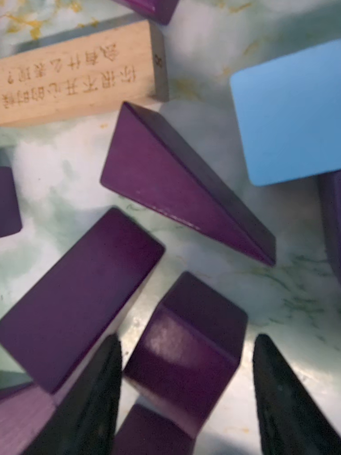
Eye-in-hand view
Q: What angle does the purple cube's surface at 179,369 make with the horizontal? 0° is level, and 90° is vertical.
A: 5 deg
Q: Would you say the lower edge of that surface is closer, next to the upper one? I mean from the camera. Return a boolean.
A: false
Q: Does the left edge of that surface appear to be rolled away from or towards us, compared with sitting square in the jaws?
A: away
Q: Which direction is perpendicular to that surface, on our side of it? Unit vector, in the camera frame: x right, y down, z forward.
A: (-0.22, 0.21, -0.95)
